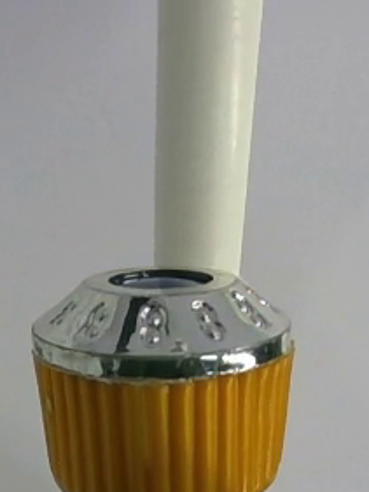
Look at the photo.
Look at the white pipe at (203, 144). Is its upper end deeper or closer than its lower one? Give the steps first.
Ends: upper (205, 0); lower (201, 271)
Axis, lower to upper (right, down, forward): x=0.00, y=-0.96, z=-0.27
Result: closer
